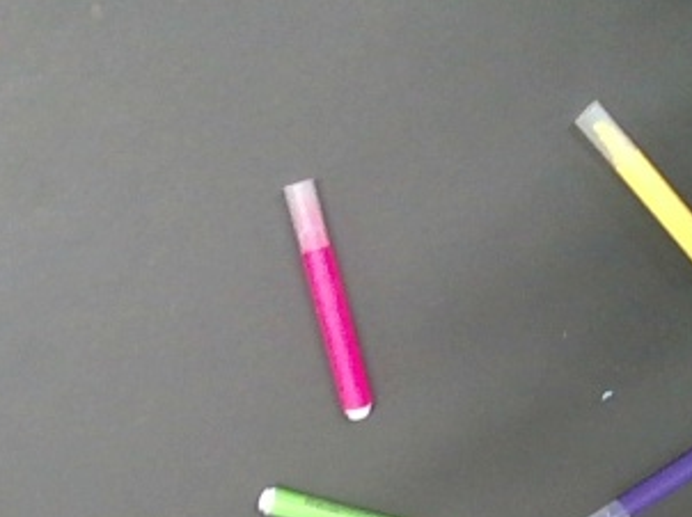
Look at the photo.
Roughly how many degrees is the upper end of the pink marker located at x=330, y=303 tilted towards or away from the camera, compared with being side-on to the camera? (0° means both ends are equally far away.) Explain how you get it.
Ends: upper x=299, y=182; lower x=360, y=419
Axis, lower to upper (right, down, forward): [-0.25, -0.97, -0.06]
Result: towards by 6°
